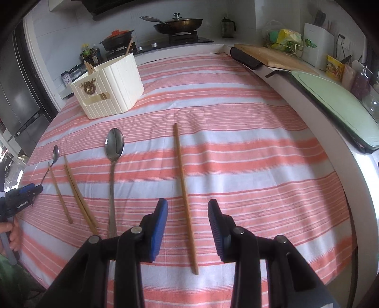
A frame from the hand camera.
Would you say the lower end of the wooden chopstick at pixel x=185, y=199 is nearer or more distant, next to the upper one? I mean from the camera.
Nearer.

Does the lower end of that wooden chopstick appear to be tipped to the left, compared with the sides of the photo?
No.

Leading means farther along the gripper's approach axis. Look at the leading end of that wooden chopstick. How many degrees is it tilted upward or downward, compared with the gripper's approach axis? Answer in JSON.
{"direction": "up", "degrees": 37}

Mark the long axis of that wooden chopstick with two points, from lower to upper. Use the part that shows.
x=197, y=275 and x=175, y=123

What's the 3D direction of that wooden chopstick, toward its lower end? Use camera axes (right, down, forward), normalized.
x=0.14, y=0.74, z=-0.66

